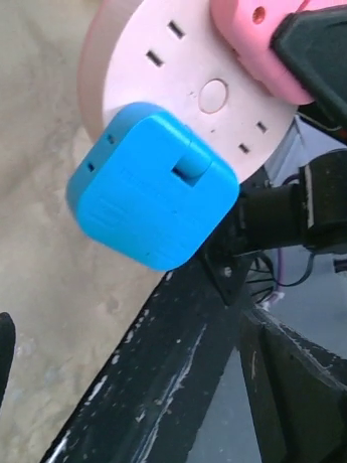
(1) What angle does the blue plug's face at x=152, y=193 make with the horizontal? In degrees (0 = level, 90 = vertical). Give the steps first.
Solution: Normal (right, down, forward): [0.45, 0.43, -0.78]
Up: [0.82, -0.15, -0.56]
Result: 43°
